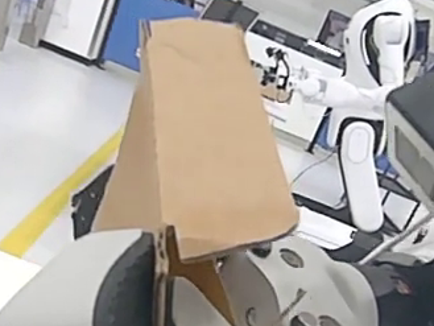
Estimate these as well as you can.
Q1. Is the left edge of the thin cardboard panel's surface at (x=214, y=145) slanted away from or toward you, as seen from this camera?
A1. Toward.

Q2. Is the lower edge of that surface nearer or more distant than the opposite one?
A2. Nearer.

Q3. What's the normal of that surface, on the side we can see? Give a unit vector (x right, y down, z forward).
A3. [0.21, -0.67, -0.72]

